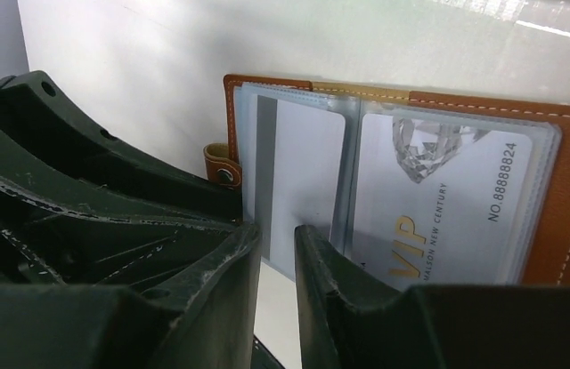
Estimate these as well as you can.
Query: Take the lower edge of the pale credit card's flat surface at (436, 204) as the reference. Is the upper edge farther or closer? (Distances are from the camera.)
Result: Closer.
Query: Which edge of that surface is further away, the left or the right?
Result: The left edge.
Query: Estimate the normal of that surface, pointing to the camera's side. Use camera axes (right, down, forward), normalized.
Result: x=-0.64, y=0.26, z=-0.72
